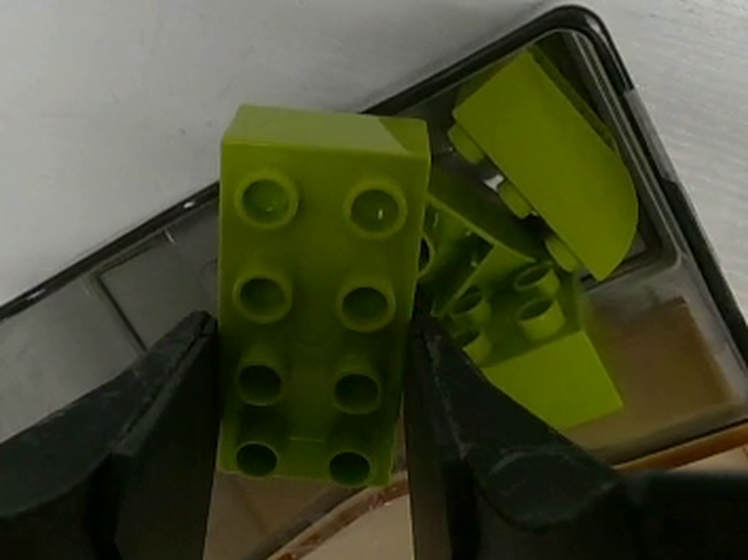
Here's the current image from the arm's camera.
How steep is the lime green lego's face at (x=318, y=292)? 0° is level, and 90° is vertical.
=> 7 degrees
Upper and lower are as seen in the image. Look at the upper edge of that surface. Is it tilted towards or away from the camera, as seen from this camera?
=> towards
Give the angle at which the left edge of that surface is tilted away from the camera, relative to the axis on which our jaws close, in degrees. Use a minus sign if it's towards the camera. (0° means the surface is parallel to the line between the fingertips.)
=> 4
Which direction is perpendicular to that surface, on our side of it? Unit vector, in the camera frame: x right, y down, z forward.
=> x=-0.05, y=0.43, z=-0.90
